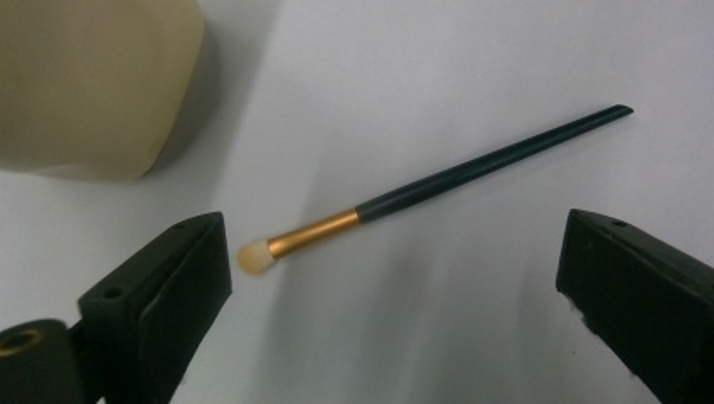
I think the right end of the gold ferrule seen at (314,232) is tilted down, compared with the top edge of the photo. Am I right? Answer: no
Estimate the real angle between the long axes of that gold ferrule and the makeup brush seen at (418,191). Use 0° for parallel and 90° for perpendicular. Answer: 2 degrees
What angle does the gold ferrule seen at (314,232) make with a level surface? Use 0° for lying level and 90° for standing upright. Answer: 1 degree
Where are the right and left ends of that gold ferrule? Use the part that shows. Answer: (358,215) and (269,250)
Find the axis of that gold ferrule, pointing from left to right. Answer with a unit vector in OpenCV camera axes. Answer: x=0.93, y=-0.36, z=-0.06
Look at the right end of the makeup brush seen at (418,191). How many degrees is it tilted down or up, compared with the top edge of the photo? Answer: up by 22 degrees
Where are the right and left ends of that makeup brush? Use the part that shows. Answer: (630,107) and (239,262)
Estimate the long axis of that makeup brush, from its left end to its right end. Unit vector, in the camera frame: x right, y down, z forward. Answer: x=0.93, y=-0.37, z=-0.03
